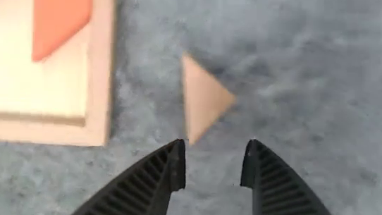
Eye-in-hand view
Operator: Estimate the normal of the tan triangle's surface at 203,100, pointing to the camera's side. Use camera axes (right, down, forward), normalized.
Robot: [-0.09, 0.17, -0.98]
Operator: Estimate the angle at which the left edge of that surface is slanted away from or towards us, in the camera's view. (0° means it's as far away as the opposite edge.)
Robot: away by 3°
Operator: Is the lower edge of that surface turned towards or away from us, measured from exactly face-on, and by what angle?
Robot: away by 8°
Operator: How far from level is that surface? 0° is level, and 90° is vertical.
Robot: 8°
